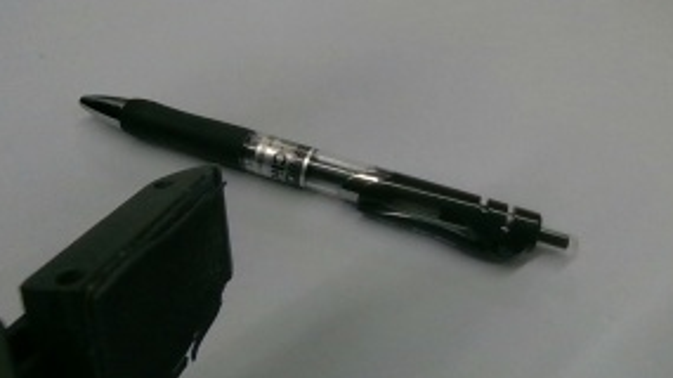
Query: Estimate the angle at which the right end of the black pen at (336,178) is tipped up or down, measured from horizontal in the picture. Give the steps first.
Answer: Ends: right (566,248); left (81,100)
Result: 17 degrees down
